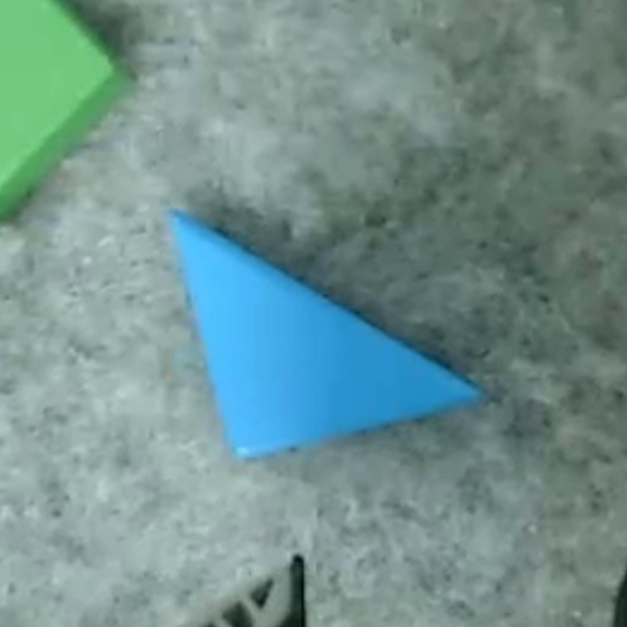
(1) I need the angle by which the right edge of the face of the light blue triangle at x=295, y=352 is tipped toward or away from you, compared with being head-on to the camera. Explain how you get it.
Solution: Normal (right, down, forward): [-0.07, 0.12, -0.99]
Result: 5° toward
